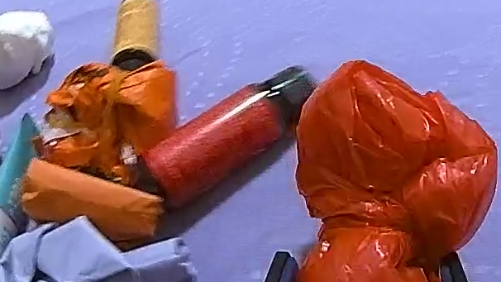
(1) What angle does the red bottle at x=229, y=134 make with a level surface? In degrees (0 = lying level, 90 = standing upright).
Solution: 0 deg
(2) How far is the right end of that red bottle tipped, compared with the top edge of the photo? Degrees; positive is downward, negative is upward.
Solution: -34
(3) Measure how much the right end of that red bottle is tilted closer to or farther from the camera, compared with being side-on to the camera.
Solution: farther by 16 deg
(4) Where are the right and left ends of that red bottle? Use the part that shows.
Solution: x=312, y=78 and x=148, y=191
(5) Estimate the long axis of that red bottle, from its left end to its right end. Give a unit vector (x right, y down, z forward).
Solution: [0.79, -0.54, 0.28]
